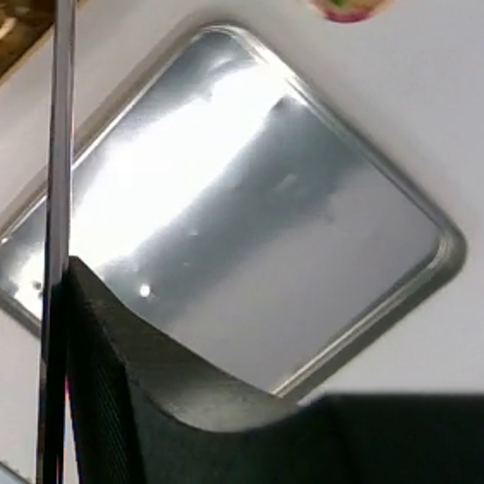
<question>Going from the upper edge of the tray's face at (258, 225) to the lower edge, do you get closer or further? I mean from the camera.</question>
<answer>Further</answer>
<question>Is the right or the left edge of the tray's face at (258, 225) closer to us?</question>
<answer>Left</answer>
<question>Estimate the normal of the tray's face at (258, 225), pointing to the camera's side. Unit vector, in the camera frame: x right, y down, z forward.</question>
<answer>[0.25, 0.41, -0.88]</answer>
